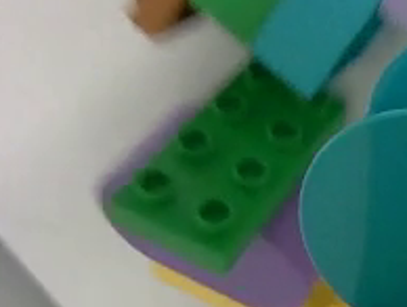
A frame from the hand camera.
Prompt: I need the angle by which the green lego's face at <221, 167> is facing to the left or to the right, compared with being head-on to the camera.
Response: 2 deg right

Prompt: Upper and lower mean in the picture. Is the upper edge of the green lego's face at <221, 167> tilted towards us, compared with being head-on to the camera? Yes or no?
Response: no

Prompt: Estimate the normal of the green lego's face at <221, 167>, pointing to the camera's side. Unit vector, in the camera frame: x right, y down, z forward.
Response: [0.01, -0.52, -0.85]

